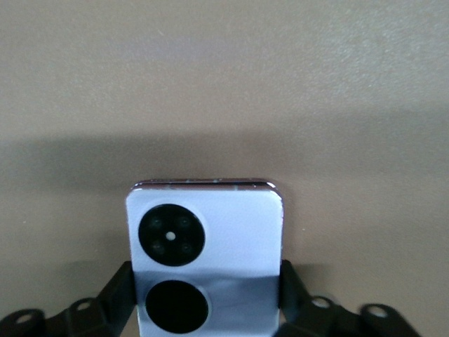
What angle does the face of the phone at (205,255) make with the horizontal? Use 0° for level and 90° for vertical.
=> 4 degrees
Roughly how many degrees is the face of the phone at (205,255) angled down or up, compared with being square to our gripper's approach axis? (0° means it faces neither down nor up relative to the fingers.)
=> Down by 5 degrees
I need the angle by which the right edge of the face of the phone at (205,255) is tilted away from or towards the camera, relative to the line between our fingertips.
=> Towards by 1 degree
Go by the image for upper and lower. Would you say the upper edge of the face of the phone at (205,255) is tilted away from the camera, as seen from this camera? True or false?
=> False
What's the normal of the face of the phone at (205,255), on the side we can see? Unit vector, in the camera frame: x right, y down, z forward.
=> [-0.02, 0.21, -0.98]
